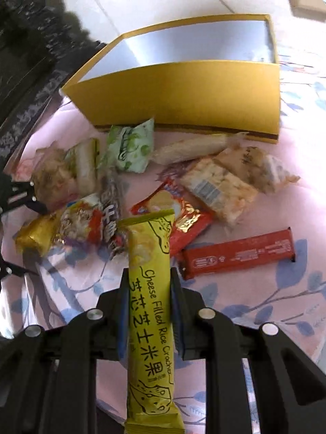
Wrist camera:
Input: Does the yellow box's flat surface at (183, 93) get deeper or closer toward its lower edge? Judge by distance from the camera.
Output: deeper
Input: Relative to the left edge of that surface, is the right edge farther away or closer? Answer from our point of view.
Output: closer
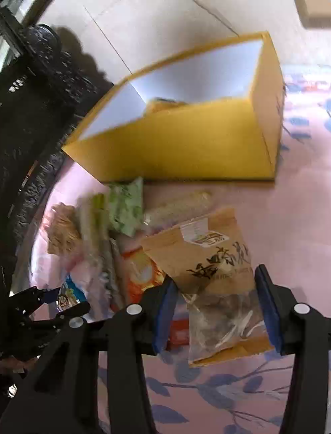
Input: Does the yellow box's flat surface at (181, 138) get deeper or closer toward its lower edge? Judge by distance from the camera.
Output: deeper
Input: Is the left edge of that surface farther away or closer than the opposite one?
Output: farther away
